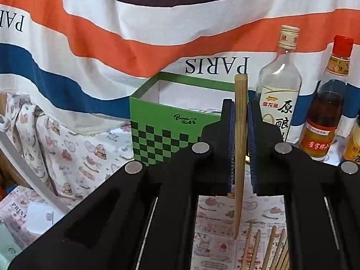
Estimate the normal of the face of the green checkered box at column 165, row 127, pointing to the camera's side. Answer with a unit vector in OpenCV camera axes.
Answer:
(-0.25, 0.55, -0.79)
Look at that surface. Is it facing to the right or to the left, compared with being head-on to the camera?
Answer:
to the left
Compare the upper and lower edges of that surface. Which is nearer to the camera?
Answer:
the upper edge
